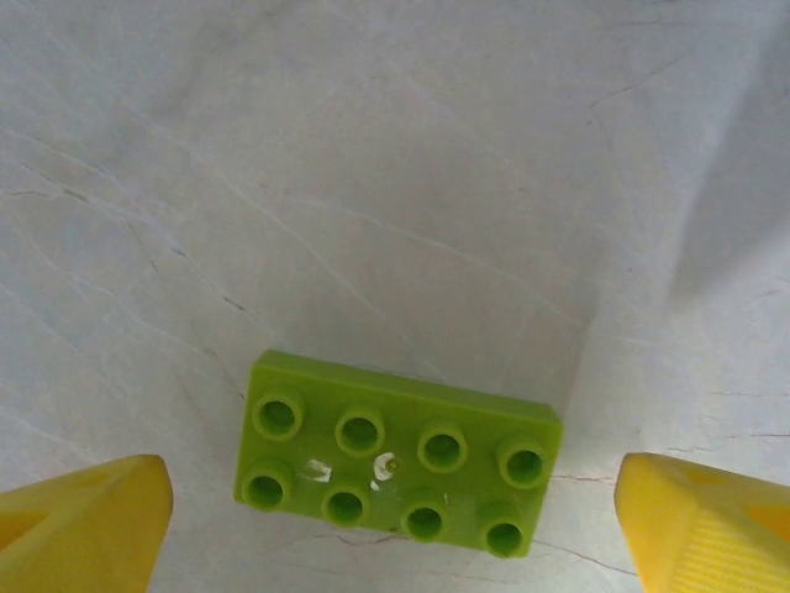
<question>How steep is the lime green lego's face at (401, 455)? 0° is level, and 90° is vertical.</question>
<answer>6°</answer>
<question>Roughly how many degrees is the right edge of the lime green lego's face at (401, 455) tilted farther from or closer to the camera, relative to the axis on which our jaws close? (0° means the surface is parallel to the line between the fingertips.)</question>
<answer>Closer to the camera by 1°</answer>
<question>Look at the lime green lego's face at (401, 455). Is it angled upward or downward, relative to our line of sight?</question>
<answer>Downward</answer>
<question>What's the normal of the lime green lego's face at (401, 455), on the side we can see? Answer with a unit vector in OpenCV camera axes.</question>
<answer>(0.00, 0.10, -0.99)</answer>
